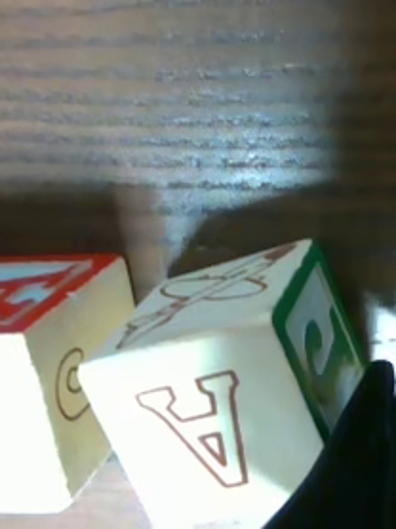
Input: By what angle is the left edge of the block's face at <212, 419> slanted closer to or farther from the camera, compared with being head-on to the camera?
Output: farther from the camera by 22°
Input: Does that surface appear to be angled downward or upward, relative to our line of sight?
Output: downward
